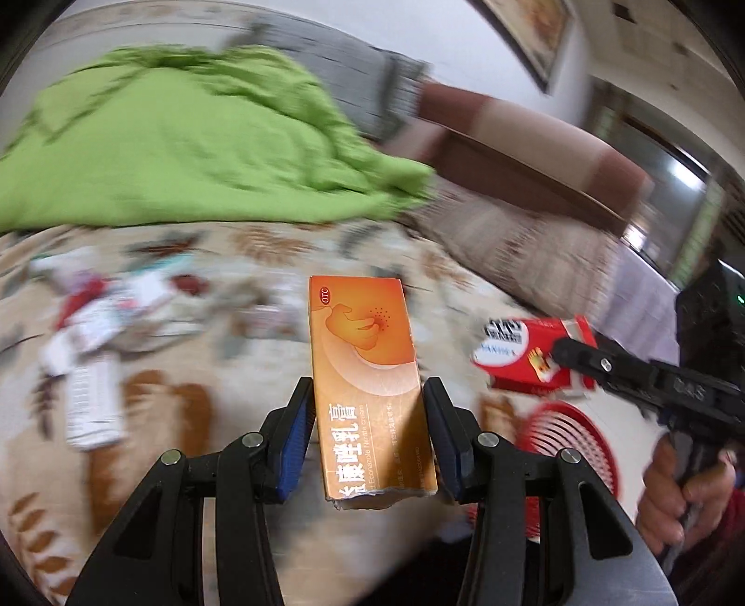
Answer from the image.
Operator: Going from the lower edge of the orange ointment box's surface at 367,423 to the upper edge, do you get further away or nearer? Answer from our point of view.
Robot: further away
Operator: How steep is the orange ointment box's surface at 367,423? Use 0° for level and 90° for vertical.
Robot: 22°
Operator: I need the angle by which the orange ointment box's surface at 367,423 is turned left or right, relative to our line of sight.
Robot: right by 17°
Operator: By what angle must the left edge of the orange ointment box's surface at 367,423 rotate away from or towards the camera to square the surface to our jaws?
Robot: turn it away from the camera by 17°
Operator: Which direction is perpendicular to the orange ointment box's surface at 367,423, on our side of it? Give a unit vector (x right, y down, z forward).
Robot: [0.30, -0.51, -0.80]
